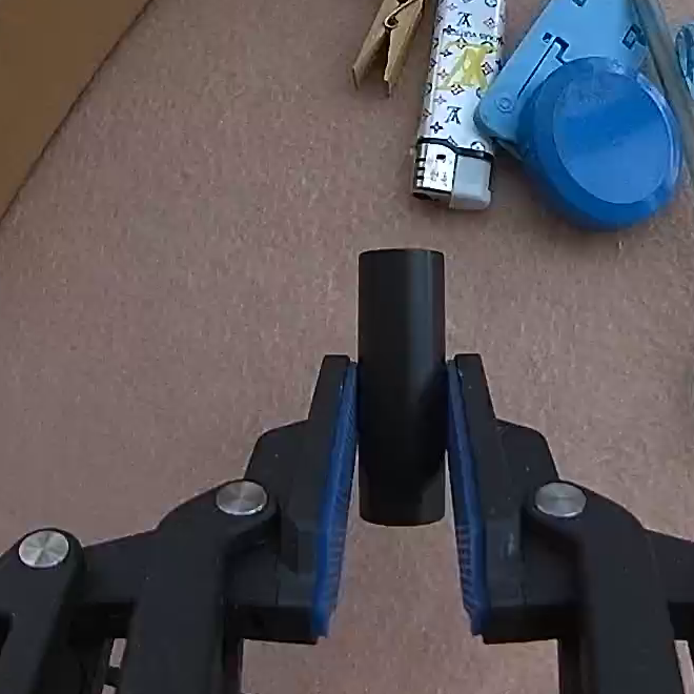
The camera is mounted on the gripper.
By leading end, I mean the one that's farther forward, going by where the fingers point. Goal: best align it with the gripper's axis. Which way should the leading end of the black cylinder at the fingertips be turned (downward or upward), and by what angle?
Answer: turn it down by 62 degrees
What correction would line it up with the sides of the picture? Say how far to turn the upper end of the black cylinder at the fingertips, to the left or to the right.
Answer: 0 degrees
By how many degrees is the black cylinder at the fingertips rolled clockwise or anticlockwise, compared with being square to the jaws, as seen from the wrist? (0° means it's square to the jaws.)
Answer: 0 degrees
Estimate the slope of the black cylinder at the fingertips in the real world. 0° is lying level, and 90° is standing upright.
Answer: 8 degrees
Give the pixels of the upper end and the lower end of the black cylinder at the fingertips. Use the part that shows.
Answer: (402, 249) and (401, 525)
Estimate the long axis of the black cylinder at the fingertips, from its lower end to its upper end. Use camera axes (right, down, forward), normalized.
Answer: x=0.01, y=-1.00, z=0.02
